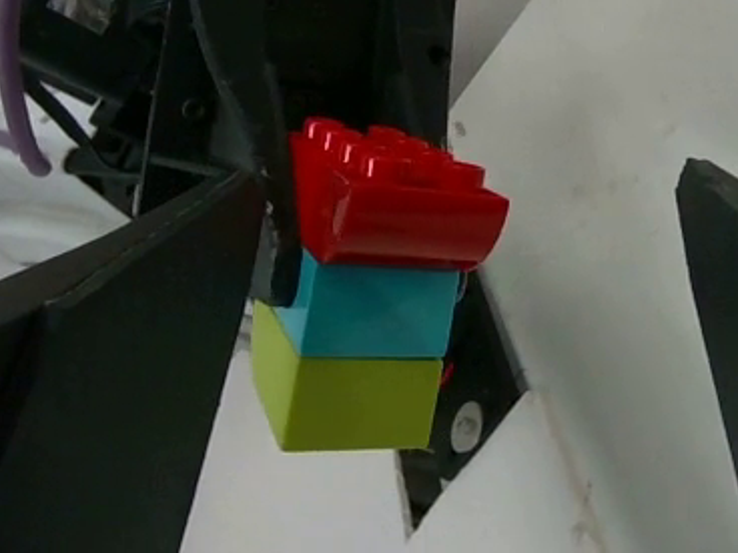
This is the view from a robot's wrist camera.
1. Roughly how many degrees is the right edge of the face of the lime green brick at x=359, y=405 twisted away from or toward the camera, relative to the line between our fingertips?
away by 16 degrees
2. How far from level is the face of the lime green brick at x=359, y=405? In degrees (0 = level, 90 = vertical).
82 degrees
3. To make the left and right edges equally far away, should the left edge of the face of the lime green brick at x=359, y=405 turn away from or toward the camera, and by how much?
turn it away from the camera by 8 degrees
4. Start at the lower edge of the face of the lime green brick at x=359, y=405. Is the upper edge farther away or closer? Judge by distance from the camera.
closer
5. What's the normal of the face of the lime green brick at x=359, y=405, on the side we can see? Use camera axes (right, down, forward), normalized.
x=0.12, y=0.32, z=-0.94
